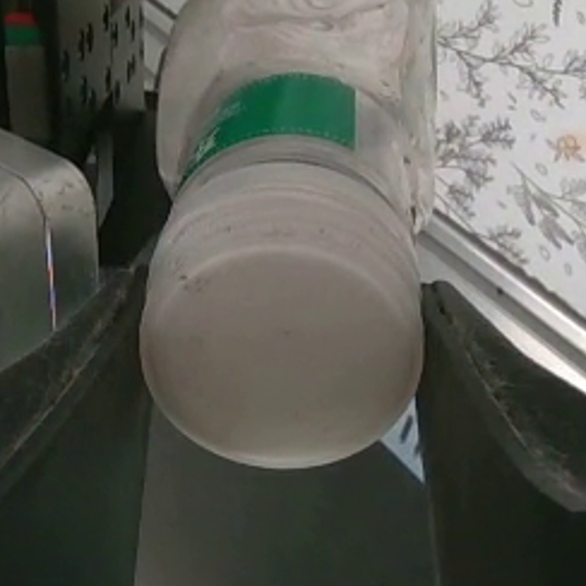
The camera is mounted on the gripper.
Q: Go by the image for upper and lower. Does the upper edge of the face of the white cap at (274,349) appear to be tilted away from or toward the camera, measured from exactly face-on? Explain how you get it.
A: Normal (right, down, forward): [0.00, 0.42, -0.91]
Result: Toward.
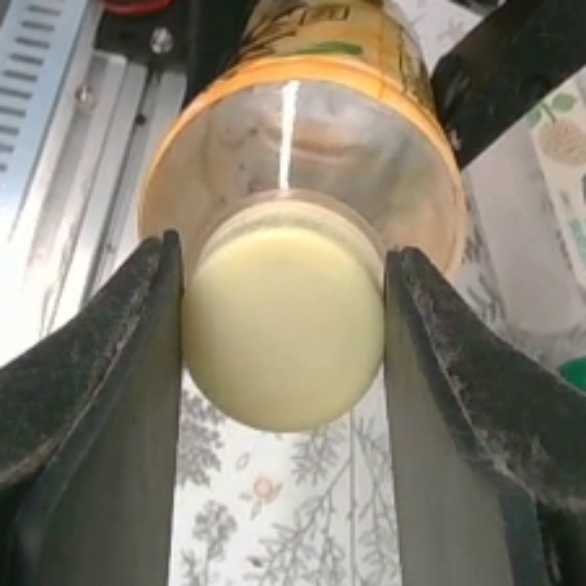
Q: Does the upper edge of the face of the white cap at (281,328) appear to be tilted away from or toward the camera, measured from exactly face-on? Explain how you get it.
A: Normal (right, down, forward): [-0.02, 0.35, -0.94]
Result: Toward.
